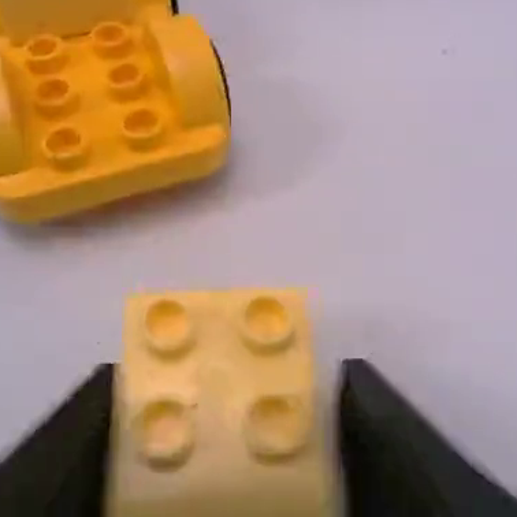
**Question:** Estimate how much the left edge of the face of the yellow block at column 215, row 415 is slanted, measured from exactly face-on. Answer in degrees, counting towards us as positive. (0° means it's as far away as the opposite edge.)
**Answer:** 2

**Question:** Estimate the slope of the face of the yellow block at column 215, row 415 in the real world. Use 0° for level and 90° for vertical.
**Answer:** 3°.

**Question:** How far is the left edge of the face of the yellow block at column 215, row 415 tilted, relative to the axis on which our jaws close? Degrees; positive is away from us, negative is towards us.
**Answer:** -4

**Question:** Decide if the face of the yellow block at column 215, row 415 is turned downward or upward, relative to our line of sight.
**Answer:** Up.

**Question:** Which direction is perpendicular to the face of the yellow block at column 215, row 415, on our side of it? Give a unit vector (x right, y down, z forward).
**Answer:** (0.10, -0.47, -0.88)

